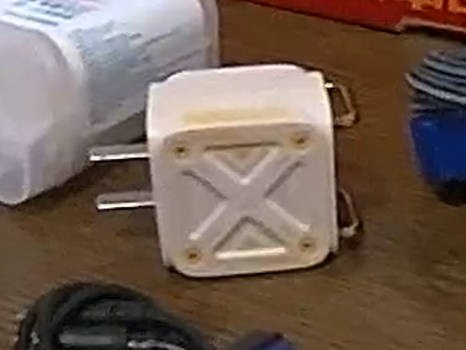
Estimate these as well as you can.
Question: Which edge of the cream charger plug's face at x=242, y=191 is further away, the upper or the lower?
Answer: The lower edge.

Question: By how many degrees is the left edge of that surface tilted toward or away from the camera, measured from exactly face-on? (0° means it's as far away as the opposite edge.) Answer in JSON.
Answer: {"direction": "toward", "degrees": 2}

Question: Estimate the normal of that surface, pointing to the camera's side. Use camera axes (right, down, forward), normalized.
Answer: (0.02, 0.45, -0.89)

